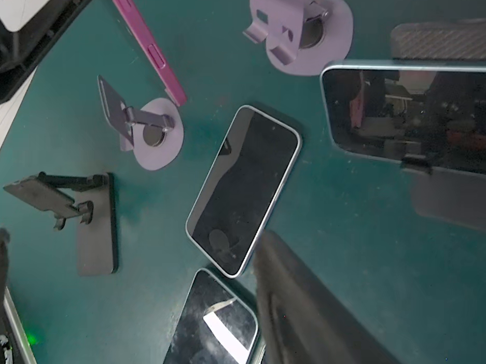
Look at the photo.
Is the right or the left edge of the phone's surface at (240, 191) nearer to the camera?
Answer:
The right edge
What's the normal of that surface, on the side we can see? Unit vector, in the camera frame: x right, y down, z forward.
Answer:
[-0.45, -0.04, -0.89]
